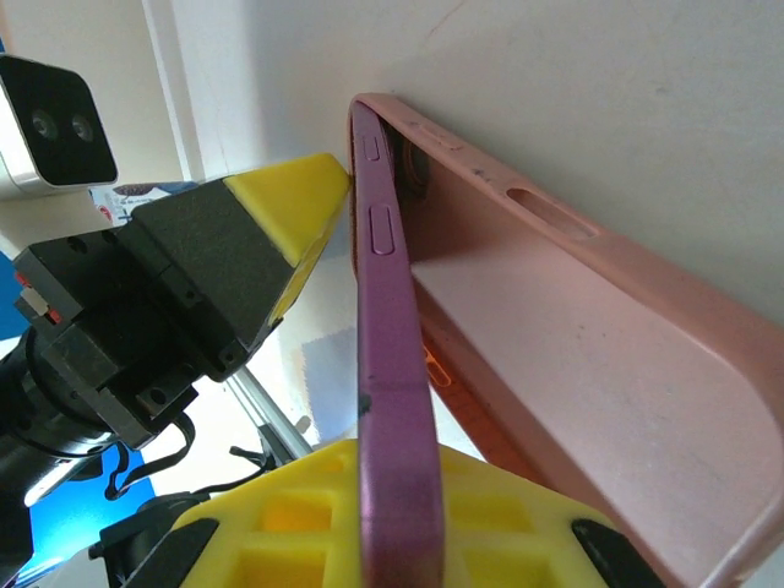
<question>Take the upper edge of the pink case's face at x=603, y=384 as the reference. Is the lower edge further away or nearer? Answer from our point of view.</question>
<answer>Further away</answer>
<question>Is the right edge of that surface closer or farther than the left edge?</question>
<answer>Closer</answer>
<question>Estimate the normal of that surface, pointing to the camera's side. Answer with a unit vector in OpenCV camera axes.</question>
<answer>[-0.86, 0.24, -0.45]</answer>
